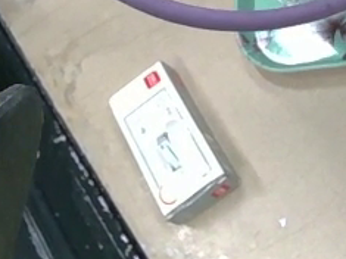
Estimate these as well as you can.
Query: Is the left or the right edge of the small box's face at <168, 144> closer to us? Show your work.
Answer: Normal (right, down, forward): [-0.45, -0.26, -0.86]
Result: Right.
